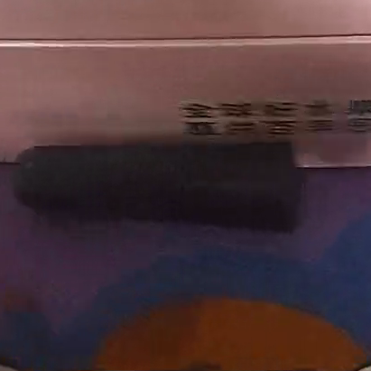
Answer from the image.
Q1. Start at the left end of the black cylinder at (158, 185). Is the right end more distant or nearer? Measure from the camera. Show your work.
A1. Ends: right (304, 188); left (12, 177)
Axis, left to right (right, down, forward): x=0.98, y=0.03, z=-0.21
Result: Nearer.

